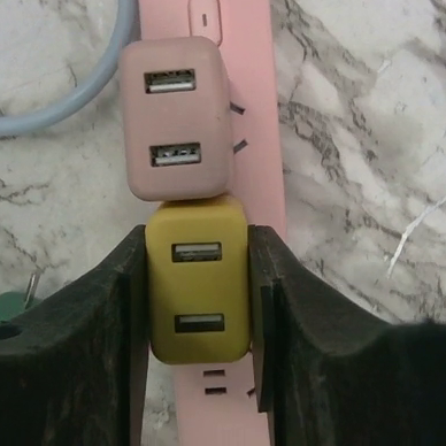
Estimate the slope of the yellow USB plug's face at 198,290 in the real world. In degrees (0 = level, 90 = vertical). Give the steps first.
Normal (right, down, forward): (-0.01, 0.13, -0.99)
Up: (-0.03, 0.15, -0.99)
Result: 2°

